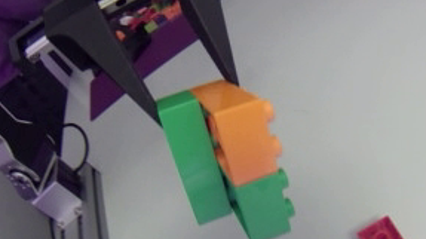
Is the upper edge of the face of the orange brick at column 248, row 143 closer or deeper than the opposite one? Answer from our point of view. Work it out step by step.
Normal (right, down, forward): x=0.22, y=0.25, z=-0.94
Result: Closer.
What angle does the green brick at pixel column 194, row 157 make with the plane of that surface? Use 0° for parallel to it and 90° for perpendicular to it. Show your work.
Ends: lower column 216, row 219; upper column 173, row 95
Axis, upper to lower (right, down, forward): x=0.29, y=0.93, z=0.20
Other normal: x=0.22, y=0.25, z=-0.94
Result: 6 deg.
